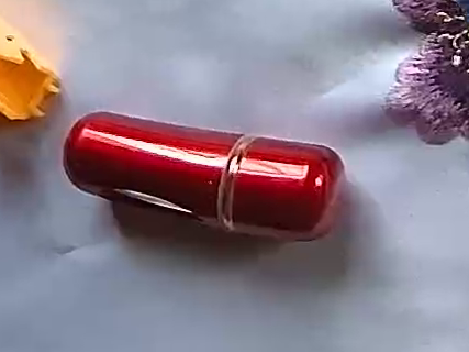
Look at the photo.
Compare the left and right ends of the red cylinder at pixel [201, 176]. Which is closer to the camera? Right
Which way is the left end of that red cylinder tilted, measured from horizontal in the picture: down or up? Up
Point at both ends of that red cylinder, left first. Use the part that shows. [65, 141] and [339, 199]
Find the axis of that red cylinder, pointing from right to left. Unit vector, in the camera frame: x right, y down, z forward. [-0.92, -0.20, 0.33]
